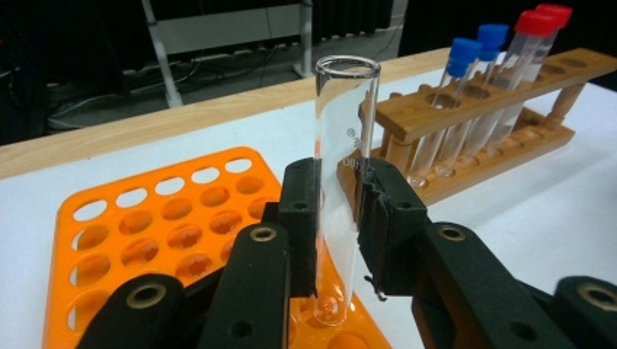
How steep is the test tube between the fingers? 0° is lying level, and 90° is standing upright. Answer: 82°
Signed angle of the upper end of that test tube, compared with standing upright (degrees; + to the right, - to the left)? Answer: -2
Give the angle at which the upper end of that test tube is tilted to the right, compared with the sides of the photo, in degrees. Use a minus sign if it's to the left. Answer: 4
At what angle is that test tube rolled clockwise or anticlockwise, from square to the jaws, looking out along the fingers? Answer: 0°
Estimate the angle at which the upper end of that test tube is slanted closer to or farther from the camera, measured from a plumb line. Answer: 8° farther from the camera
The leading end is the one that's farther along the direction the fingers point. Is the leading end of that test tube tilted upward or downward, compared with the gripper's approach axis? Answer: downward
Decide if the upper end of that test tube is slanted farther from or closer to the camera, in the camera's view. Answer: closer to the camera
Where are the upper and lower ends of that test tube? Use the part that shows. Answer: (348, 55) and (332, 325)
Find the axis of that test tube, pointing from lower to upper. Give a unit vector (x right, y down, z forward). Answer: [-0.01, -0.84, -0.54]
